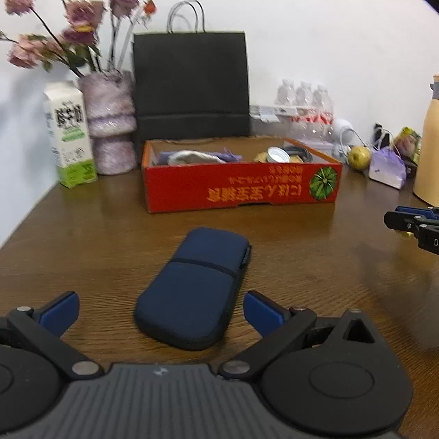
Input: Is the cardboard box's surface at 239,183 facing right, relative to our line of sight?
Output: yep
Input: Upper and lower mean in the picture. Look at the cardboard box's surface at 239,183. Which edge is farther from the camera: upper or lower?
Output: lower
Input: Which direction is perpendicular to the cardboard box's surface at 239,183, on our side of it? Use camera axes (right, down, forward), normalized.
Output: [0.22, 0.48, -0.85]
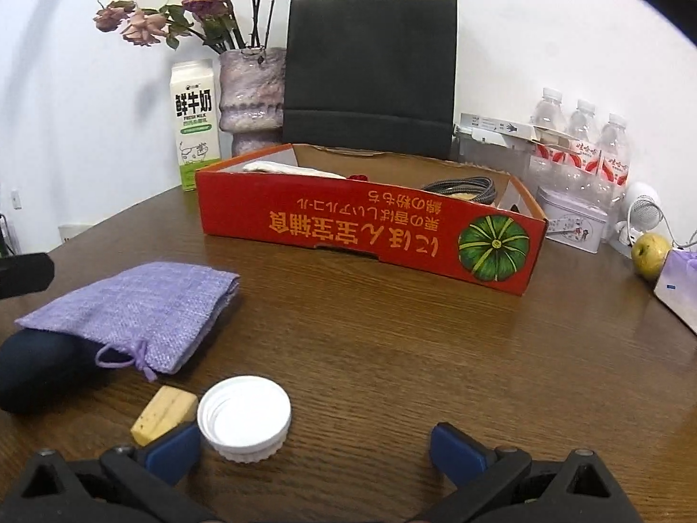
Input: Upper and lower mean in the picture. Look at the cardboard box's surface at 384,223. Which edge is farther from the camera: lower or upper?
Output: lower
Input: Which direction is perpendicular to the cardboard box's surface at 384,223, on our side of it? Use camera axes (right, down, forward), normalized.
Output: [-0.31, 0.43, -0.85]
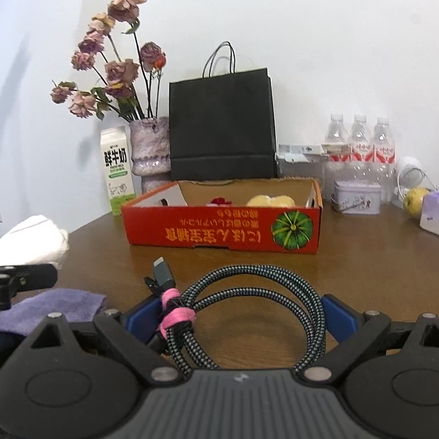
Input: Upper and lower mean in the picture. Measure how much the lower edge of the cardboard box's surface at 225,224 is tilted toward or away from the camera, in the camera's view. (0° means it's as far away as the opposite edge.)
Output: away by 23°
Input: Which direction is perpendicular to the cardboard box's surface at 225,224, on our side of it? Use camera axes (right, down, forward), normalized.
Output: [-0.30, 0.36, -0.88]
